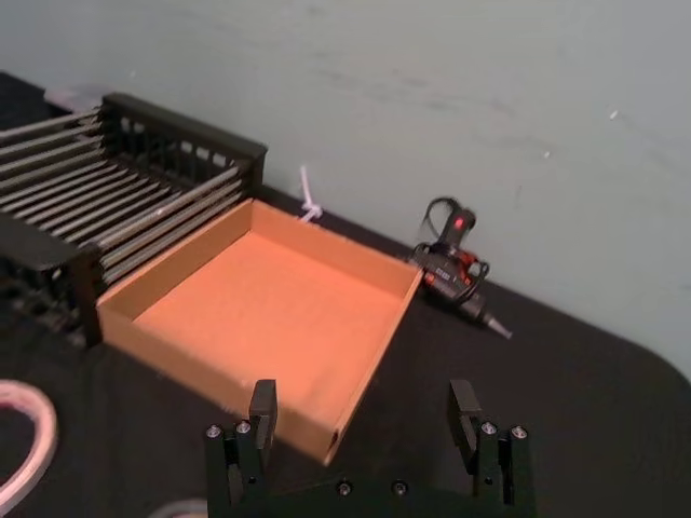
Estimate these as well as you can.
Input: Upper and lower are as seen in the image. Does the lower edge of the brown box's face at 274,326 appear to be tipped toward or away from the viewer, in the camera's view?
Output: Toward the viewer
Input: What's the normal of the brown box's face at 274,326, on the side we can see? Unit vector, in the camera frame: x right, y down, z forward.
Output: x=0.20, y=-0.79, z=-0.58
